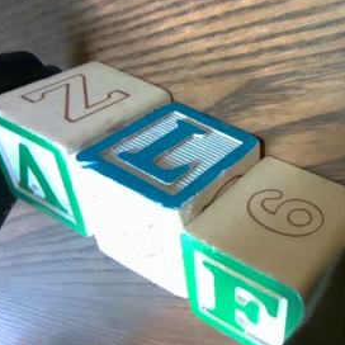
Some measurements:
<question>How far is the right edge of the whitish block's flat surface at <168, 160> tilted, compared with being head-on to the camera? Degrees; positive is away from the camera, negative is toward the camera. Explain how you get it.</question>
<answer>Normal (right, down, forward): [-0.09, -0.73, -0.68]
Result: -8</answer>
